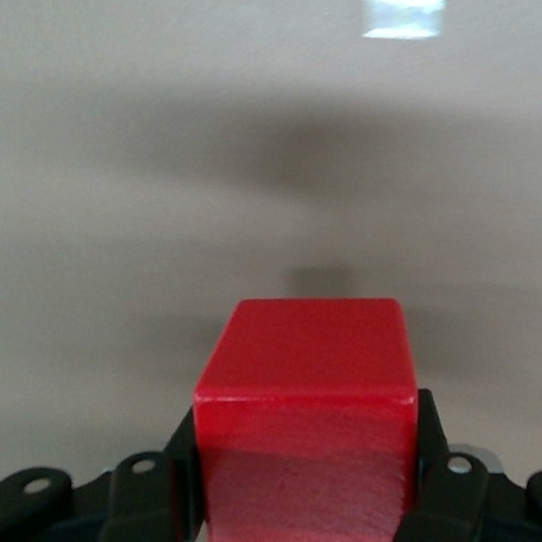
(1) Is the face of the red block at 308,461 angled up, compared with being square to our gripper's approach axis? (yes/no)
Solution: no
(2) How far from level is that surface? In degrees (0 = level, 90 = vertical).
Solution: 2°
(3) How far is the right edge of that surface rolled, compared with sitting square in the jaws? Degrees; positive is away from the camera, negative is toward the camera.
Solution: 1
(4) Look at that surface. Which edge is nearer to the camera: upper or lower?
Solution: upper
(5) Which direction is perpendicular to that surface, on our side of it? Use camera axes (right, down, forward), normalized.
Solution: (-0.12, 0.33, -0.93)
